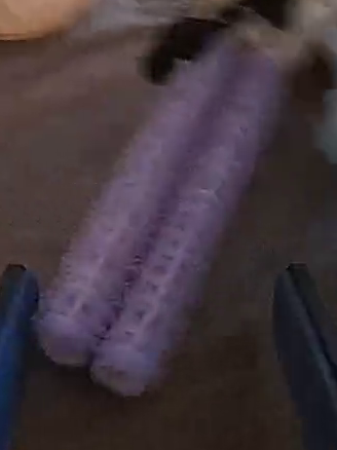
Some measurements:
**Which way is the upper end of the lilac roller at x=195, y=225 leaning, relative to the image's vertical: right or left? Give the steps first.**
Ends: upper x=274, y=58; lower x=112, y=390
Result: Right

